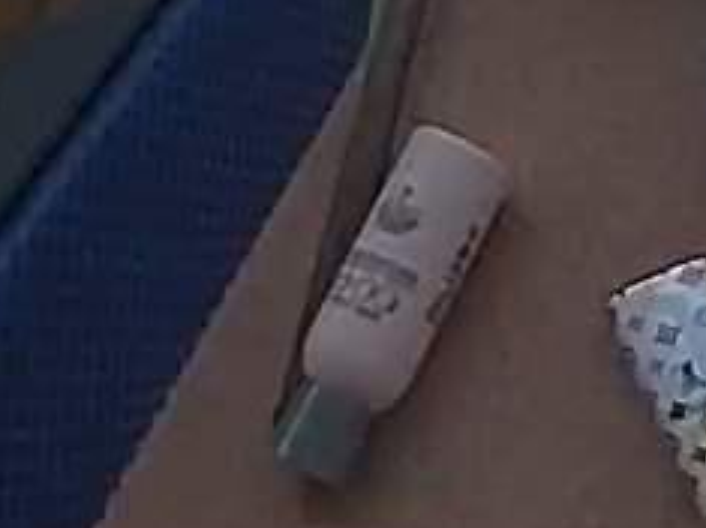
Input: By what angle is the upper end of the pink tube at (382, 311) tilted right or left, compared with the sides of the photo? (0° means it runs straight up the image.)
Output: 28° right
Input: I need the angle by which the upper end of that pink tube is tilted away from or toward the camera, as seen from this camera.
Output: 3° away
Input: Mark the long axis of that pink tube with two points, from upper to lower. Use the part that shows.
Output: (472, 144) and (295, 477)
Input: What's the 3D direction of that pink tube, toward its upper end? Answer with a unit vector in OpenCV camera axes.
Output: [0.49, -0.87, 0.06]
